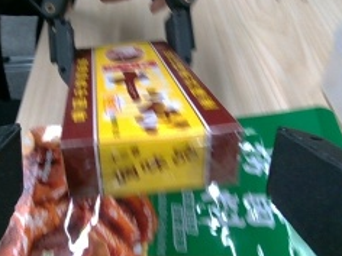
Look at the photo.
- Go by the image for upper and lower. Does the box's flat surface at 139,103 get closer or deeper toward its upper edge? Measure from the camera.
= Deeper.
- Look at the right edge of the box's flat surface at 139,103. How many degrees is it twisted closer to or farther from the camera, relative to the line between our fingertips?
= 5 degrees closer.
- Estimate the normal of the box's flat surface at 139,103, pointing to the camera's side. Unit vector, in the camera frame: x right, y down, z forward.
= [0.02, -0.82, -0.58]
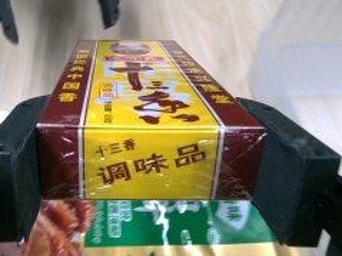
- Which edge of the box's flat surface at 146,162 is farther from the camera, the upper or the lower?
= Lower.
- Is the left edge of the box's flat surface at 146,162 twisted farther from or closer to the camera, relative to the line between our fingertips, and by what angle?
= 1 degree closer.
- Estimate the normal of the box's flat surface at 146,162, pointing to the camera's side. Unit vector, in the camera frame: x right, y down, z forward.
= [0.19, 0.40, -0.90]
